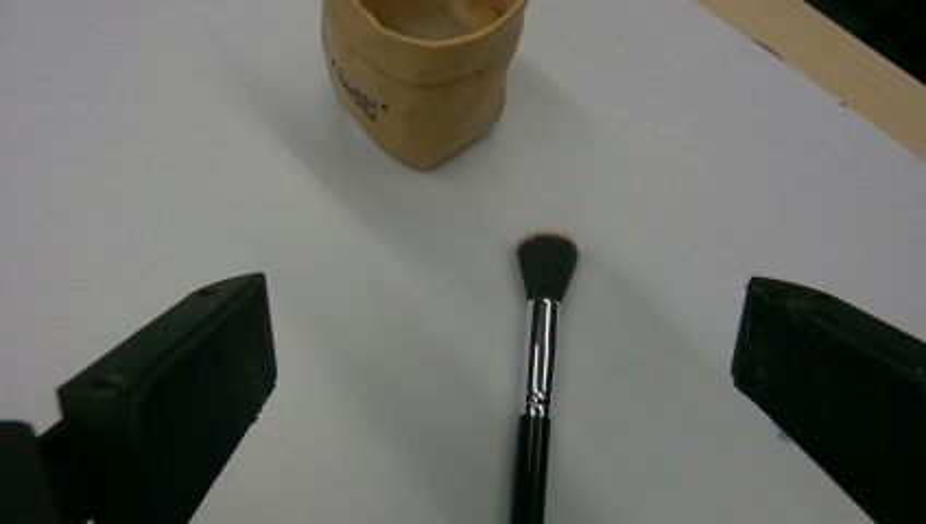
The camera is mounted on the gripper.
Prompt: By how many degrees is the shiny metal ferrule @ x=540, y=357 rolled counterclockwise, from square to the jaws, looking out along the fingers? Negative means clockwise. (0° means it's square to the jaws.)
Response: -7

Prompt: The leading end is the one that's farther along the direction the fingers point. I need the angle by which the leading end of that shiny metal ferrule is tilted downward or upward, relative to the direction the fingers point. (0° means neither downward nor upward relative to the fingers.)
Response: 54 degrees upward

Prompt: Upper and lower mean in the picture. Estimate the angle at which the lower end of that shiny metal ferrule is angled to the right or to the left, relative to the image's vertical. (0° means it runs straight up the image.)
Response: 3 degrees to the left

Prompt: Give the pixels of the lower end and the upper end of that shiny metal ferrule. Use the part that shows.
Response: x=538, y=417 and x=543, y=300

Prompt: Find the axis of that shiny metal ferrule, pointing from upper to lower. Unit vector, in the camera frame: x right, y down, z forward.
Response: [-0.10, 0.95, -0.31]

